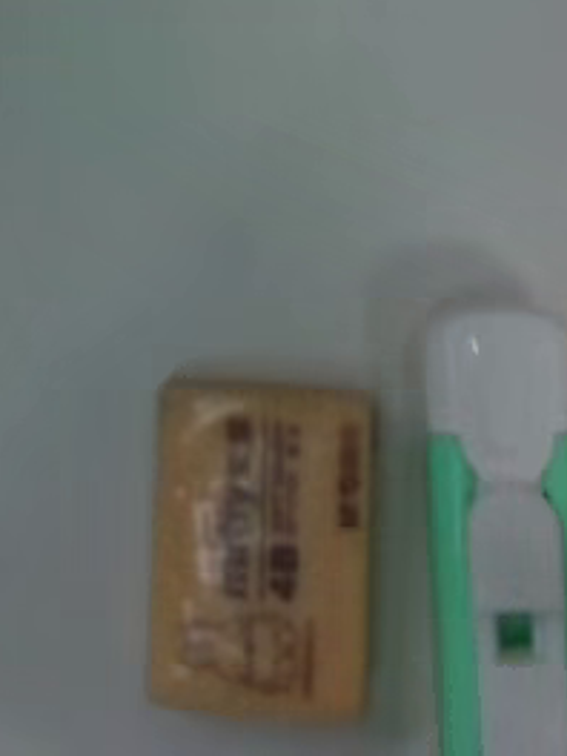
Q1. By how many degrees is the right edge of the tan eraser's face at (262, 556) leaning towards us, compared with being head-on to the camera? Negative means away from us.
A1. 1

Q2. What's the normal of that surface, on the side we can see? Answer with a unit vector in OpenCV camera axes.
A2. [-0.01, 0.05, -1.00]

